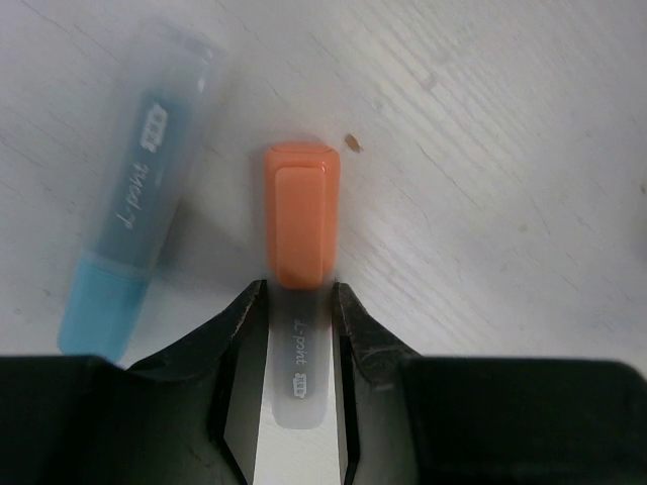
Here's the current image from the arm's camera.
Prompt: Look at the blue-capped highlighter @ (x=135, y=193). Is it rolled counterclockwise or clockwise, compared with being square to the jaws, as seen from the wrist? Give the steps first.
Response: Ends: upper (x=184, y=29); lower (x=89, y=358)
Axis, lower to upper (right, down, forward): x=0.40, y=-0.87, z=-0.28
Fingers: x=0.00, y=-0.77, z=0.64
Result: Clockwise

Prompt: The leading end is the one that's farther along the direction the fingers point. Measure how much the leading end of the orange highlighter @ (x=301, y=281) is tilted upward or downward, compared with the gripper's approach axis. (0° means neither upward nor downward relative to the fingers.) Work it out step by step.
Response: Ends: upper (x=303, y=142); lower (x=300, y=428)
Axis, lower to upper (right, down, forward): x=0.04, y=-0.89, z=-0.46
Fingers: x=0.00, y=-0.77, z=0.64
Result: 67 deg upward

